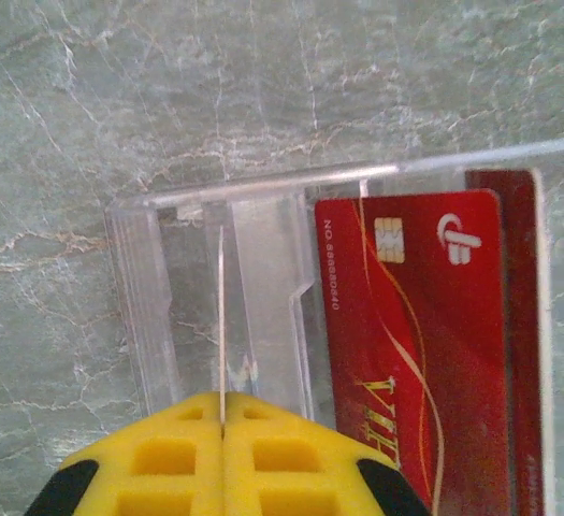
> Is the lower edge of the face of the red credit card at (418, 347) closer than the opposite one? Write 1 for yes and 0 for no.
0
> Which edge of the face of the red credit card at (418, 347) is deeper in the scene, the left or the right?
left
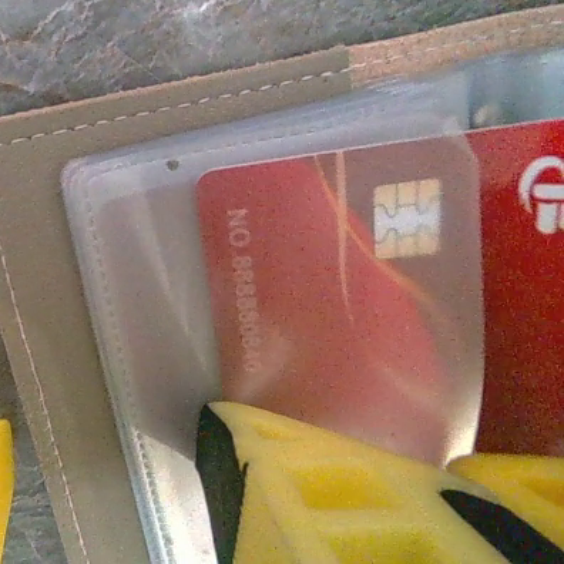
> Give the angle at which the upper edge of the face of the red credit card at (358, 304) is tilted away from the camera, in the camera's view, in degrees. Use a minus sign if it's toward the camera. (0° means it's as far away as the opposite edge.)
-25
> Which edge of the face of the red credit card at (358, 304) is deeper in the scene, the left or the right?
right
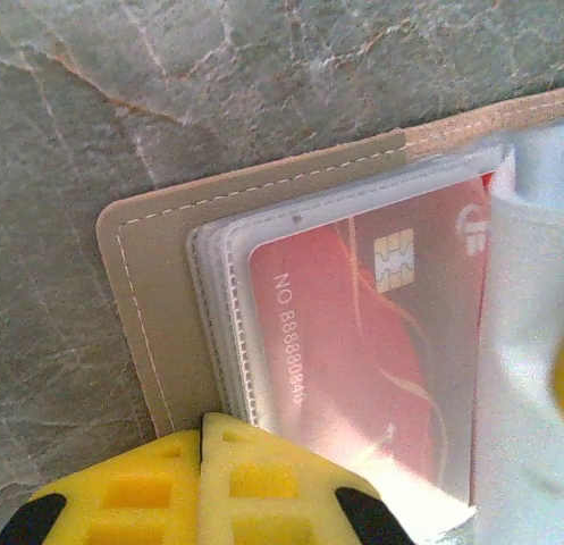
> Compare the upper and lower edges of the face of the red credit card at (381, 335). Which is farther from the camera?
lower
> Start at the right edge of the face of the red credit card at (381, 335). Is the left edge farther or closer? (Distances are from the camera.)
closer
